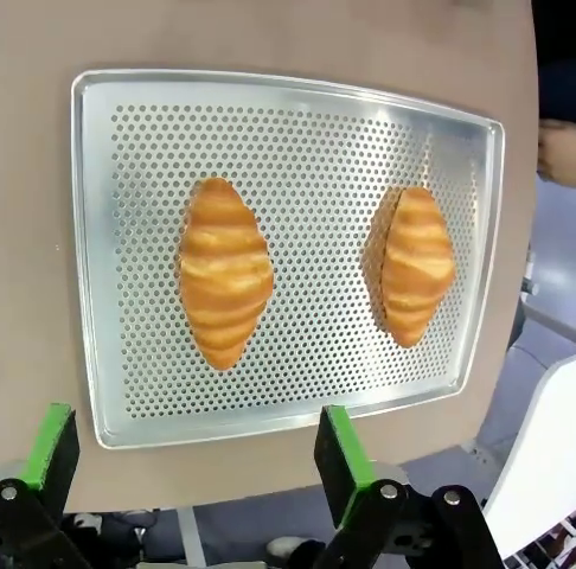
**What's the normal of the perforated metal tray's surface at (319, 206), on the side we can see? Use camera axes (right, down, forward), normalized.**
(0.37, 0.29, -0.88)

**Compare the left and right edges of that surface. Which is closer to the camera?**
the left edge

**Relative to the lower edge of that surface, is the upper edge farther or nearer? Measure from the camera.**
nearer

